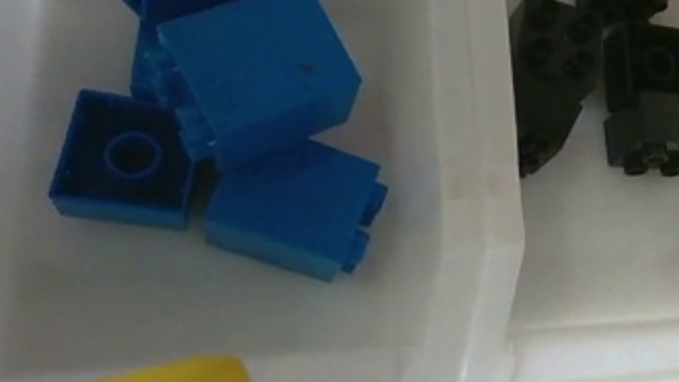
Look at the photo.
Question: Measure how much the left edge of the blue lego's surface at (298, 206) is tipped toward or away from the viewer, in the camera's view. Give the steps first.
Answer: Normal (right, down, forward): (0.13, -0.21, -0.97)
Result: 5 deg toward

